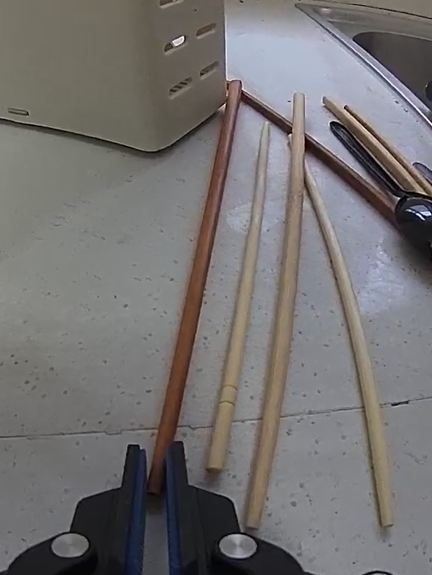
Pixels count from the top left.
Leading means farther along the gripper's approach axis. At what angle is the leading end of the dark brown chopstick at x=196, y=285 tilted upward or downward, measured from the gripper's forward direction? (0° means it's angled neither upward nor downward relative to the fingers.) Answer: upward by 44 degrees
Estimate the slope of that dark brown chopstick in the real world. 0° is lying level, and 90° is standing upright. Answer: 1 degree
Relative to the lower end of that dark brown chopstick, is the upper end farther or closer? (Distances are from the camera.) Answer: farther
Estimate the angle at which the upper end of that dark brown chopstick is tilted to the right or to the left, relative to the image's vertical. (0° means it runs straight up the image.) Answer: to the right by 11 degrees
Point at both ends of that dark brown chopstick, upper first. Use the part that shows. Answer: x=236, y=80 and x=153, y=492
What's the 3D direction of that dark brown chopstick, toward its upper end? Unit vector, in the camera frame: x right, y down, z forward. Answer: [0.13, -0.76, 0.64]
